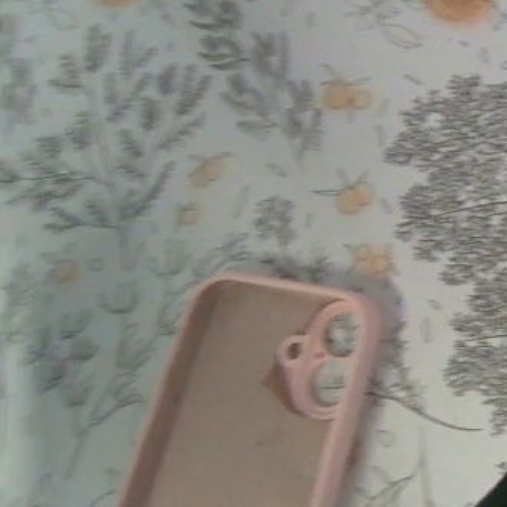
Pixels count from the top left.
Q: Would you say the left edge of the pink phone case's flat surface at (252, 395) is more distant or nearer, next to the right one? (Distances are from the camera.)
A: more distant
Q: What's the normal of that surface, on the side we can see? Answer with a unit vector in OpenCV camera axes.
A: (-0.57, -0.16, -0.81)
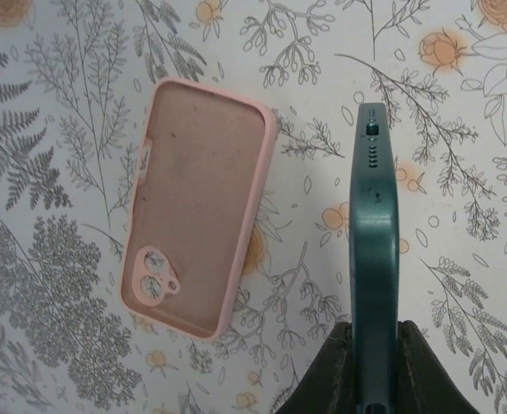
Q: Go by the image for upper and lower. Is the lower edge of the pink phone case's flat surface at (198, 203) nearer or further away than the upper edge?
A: further away
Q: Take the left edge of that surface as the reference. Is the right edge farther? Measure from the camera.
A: no
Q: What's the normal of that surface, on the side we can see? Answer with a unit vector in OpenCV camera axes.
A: (-0.45, 0.15, -0.88)
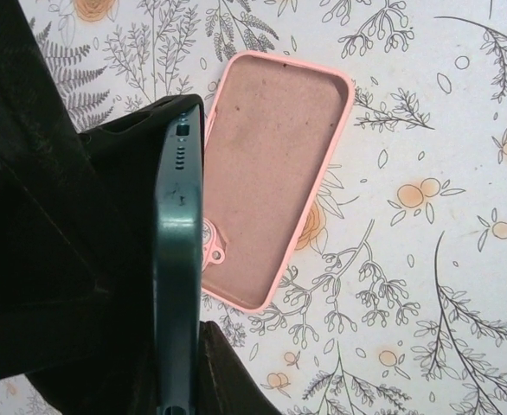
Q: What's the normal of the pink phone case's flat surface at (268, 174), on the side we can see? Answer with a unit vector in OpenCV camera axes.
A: (-0.25, 0.10, -0.96)
